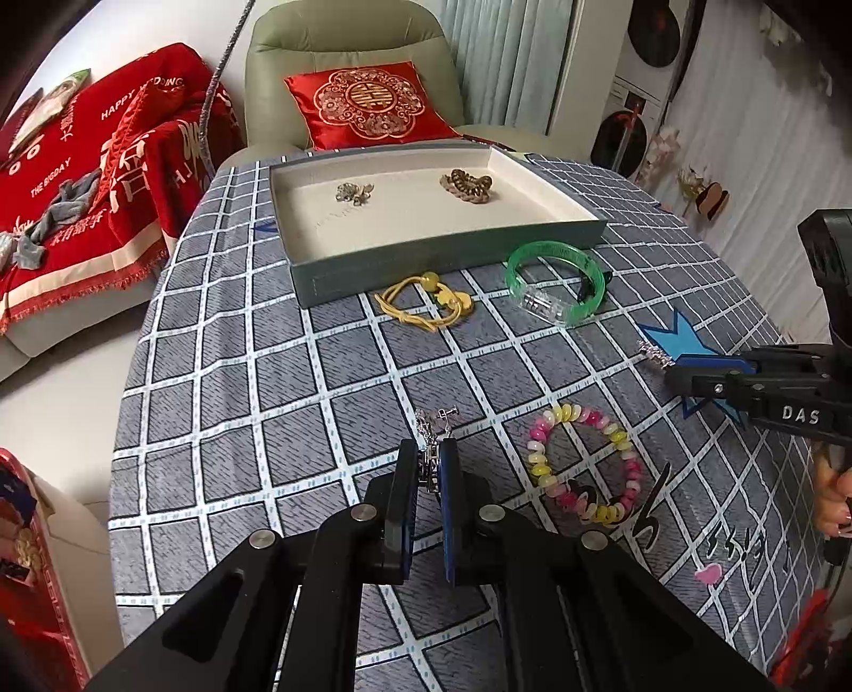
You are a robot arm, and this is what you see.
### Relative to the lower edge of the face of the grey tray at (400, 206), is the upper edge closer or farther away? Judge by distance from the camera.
farther away

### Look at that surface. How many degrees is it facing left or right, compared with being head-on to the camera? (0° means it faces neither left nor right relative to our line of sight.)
right by 7 degrees

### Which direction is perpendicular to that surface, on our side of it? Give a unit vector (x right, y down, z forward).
[0.10, -0.63, -0.77]

